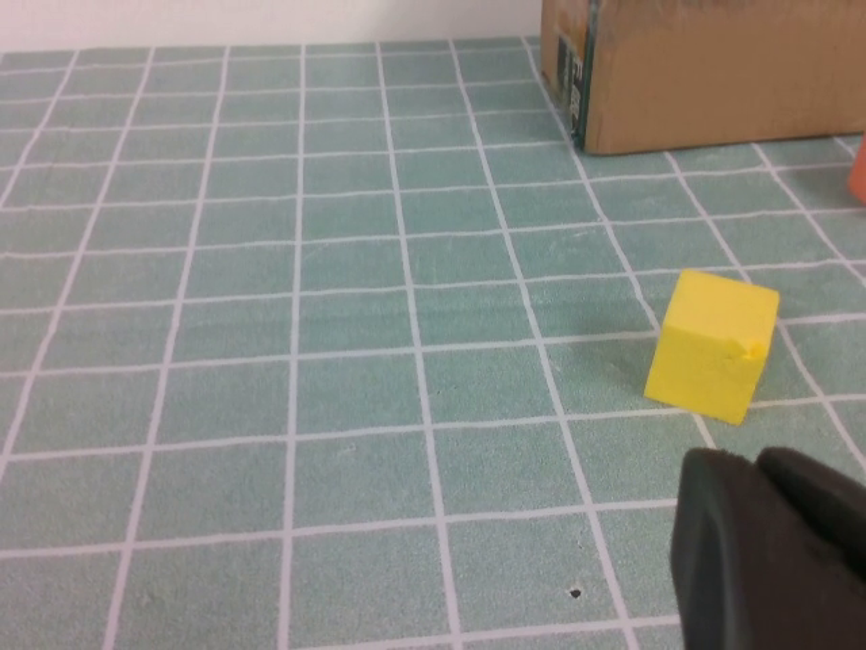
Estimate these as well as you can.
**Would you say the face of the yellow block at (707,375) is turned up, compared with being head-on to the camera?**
No.

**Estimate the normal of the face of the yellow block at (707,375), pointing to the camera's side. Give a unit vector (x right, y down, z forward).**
[-0.41, 0.57, -0.72]

